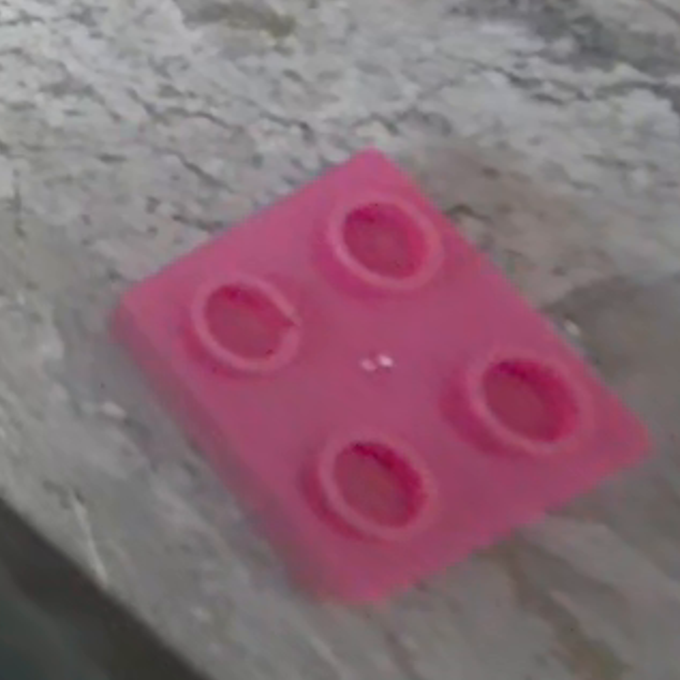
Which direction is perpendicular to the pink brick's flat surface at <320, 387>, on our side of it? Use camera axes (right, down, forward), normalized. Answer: x=0.16, y=-0.15, z=-0.98
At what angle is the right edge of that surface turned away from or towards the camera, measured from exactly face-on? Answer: away by 9°
